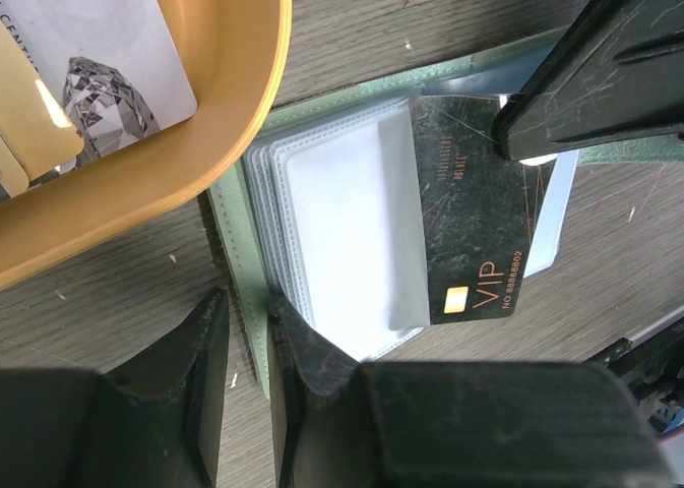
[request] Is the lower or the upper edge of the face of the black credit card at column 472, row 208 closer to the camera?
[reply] Upper.
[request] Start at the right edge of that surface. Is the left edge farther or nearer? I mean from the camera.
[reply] Nearer.
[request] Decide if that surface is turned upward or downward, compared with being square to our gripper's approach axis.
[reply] Up.
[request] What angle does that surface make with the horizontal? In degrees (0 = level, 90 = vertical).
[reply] 25°.
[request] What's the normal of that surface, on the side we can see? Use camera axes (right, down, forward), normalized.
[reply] [0.16, 0.37, -0.92]
